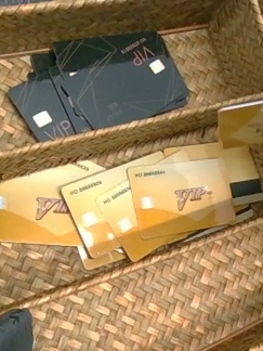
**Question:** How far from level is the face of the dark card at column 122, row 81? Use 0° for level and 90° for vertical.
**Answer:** 2°

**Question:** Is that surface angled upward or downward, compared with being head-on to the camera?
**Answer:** upward

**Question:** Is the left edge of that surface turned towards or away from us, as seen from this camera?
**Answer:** towards us

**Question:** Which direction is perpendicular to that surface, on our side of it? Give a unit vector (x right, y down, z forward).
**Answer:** x=0.33, y=-0.27, z=-0.90

